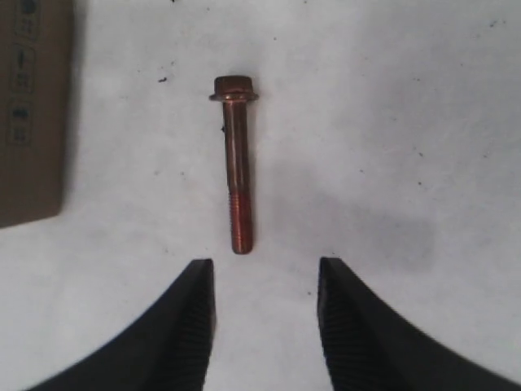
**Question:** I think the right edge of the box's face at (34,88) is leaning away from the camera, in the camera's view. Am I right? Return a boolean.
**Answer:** true

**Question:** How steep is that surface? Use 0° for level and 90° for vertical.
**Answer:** 89°

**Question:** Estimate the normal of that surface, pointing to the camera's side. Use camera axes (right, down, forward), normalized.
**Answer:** (0.97, 0.06, -0.25)

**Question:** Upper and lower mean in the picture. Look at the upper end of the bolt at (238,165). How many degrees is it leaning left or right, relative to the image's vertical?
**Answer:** 3° left

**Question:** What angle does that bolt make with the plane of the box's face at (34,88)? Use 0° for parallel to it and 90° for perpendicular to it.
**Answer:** 4°

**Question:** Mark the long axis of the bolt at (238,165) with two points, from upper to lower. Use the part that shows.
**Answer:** (232,75) and (243,253)

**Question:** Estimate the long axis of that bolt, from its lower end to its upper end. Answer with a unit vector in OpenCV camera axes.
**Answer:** (-0.05, -0.98, -0.17)

